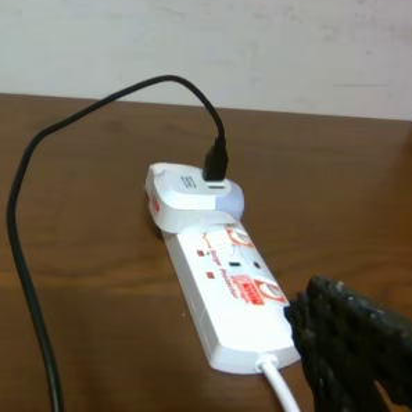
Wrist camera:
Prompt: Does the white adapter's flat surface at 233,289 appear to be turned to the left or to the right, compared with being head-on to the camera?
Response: to the right

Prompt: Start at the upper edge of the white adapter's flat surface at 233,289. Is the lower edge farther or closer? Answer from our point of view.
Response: closer

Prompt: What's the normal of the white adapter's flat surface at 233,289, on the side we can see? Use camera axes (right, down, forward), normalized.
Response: (0.23, -0.79, -0.56)

